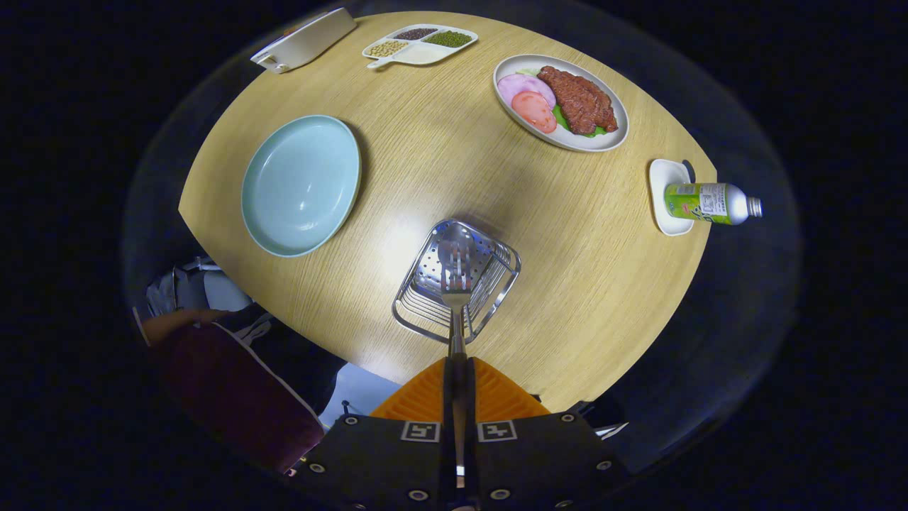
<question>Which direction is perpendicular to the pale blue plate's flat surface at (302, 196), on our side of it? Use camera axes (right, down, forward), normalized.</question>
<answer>[0.03, 0.17, -0.99]</answer>
